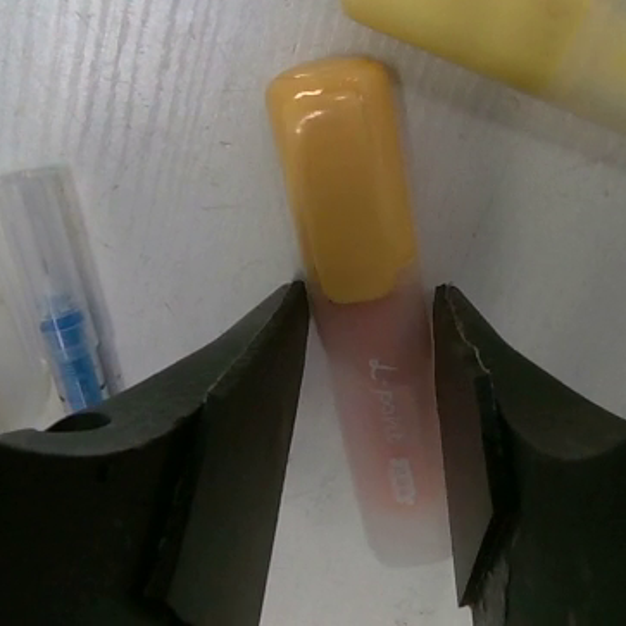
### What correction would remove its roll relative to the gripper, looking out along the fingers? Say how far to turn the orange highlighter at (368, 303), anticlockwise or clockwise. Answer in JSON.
{"turn": "clockwise", "degrees": 9}

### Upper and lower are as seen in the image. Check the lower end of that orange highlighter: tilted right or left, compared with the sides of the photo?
right

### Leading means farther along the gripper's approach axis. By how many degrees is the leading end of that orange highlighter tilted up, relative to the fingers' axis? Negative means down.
64

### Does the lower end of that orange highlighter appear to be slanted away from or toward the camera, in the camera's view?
away

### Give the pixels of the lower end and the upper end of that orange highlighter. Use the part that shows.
(416, 565) and (324, 59)

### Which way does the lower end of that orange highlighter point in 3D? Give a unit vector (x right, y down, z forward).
[0.19, 0.83, 0.52]

